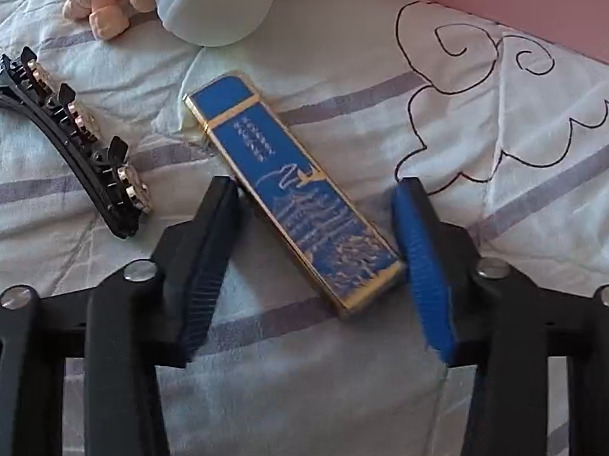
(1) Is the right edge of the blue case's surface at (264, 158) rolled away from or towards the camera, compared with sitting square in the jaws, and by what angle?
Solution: 1 degree towards the camera.
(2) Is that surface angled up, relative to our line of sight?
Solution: Yes.
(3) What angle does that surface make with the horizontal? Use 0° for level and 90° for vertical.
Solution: 4 degrees.
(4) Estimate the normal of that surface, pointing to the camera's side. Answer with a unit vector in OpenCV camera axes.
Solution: x=-0.03, y=-0.37, z=-0.93
